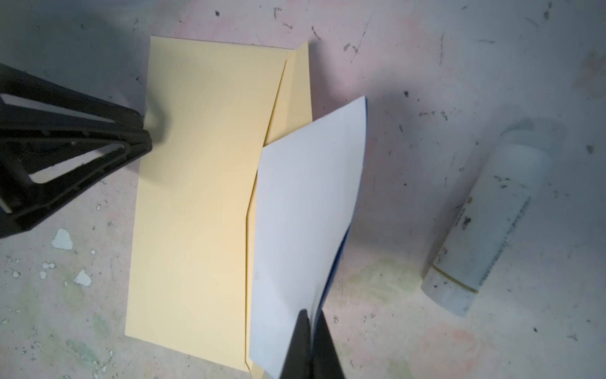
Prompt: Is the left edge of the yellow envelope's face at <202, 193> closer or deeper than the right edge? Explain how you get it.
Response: Normal (right, down, forward): x=-0.17, y=0.02, z=-0.99
Result: Deeper

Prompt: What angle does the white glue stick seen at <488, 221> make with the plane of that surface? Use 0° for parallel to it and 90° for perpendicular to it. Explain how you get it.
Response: Ends: lower <440, 305>; upper <547, 119>
Axis, upper to lower (right, down, forward): x=-0.43, y=0.90, z=0.10
Other normal: x=-0.17, y=0.02, z=-0.99
Result: 0°

